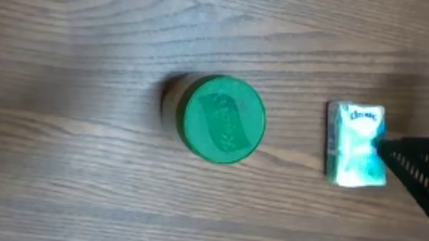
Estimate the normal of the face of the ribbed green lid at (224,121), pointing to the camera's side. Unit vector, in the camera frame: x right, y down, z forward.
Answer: [0.27, 0.07, -0.96]
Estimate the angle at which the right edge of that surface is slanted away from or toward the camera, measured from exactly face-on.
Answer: away by 17 deg
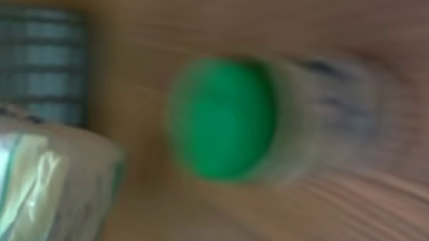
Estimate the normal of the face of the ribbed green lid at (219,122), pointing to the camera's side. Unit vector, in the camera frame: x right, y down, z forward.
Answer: [-0.82, -0.04, -0.57]
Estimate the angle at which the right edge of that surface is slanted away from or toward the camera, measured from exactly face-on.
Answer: toward by 55 deg
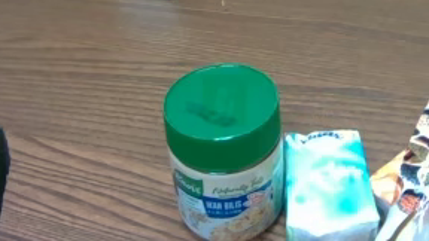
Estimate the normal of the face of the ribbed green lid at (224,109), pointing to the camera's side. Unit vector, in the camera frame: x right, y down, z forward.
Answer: [-0.12, -0.70, -0.70]
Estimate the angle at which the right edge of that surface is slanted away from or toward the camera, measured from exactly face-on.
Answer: toward by 9 deg
